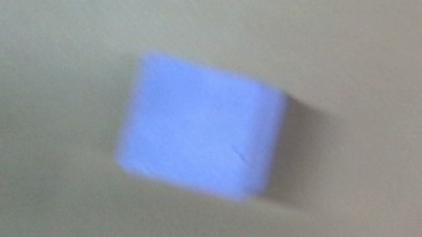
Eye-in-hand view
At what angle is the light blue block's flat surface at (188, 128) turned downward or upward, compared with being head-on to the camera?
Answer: up by 1 deg
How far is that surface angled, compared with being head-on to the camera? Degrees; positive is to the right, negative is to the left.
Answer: -18
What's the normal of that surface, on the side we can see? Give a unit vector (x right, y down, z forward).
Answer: x=-0.28, y=-0.04, z=-0.96
